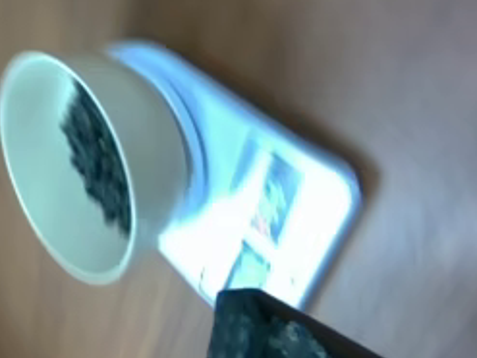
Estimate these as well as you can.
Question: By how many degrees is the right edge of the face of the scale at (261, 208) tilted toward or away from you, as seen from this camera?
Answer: 40 degrees toward.

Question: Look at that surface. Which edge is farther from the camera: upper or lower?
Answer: Lower.

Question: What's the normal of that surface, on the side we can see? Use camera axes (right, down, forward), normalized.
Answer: x=-0.61, y=0.36, z=-0.71

